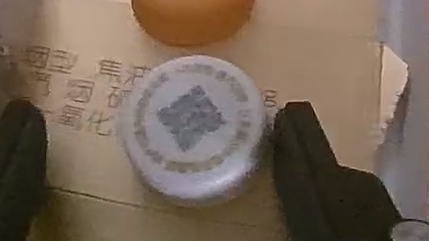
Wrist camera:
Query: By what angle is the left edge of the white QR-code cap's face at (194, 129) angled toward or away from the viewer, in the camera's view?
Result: away by 4 degrees
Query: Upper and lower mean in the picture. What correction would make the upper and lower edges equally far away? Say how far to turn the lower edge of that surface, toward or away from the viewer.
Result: turn it away from the viewer by 21 degrees
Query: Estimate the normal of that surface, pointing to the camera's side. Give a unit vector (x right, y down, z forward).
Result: (-0.04, -0.36, -0.93)
